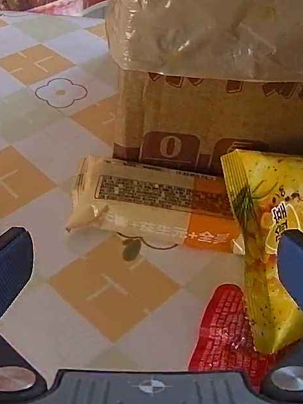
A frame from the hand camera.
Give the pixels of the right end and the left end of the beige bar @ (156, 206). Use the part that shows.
(241, 223) and (72, 187)
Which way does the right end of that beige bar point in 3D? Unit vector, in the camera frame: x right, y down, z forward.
x=0.98, y=0.21, z=-0.01
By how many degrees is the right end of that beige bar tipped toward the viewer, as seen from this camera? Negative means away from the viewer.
0
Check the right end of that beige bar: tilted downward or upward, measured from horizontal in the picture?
down
